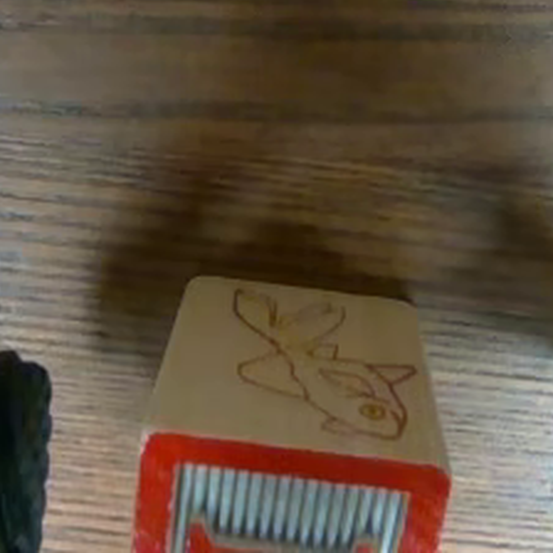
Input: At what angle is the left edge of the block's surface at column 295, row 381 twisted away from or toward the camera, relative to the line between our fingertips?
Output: Toward by 7°.
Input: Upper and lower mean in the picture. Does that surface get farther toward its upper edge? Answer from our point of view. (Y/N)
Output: Y
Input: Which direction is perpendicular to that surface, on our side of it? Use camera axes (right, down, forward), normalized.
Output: x=0.12, y=-0.88, z=-0.47
